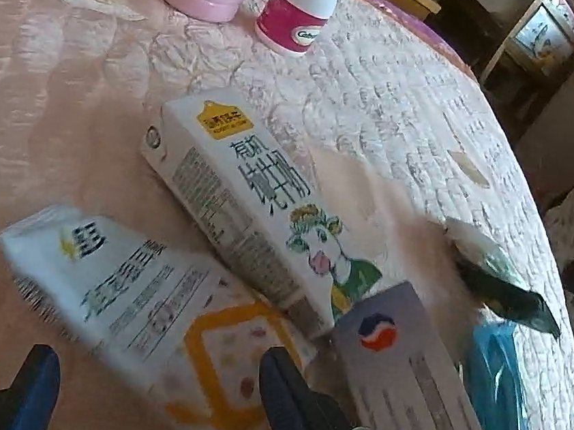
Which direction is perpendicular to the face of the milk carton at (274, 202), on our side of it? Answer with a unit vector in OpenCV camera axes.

(0.50, -0.49, -0.71)

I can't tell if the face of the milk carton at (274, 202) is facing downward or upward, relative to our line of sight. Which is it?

up

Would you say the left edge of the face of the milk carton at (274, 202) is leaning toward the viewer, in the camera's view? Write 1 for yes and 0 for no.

1

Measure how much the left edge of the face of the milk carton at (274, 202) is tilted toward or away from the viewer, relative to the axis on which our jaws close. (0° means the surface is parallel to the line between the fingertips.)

14 deg toward

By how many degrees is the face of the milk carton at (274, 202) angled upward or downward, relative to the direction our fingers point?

40 deg up

